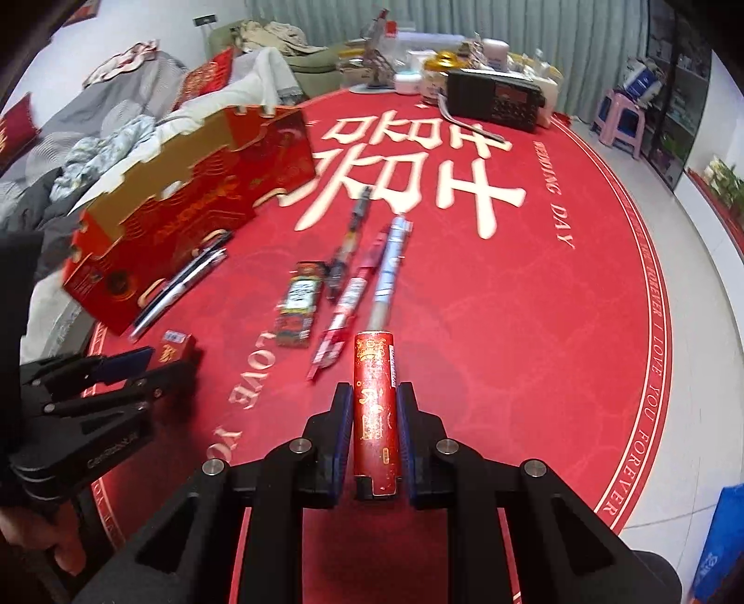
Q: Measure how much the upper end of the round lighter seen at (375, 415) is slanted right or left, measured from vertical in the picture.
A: Left by 2 deg.
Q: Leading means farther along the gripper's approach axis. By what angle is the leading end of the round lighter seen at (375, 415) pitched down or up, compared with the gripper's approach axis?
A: Up by 41 deg.
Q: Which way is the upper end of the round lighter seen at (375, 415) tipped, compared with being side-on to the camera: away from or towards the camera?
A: Away from the camera.
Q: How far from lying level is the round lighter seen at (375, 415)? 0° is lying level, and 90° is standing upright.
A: 2 deg.
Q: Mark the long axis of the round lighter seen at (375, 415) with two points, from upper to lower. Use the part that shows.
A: (371, 331) and (378, 499)
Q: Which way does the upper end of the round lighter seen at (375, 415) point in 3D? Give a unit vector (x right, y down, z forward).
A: x=-0.03, y=-0.80, z=0.60
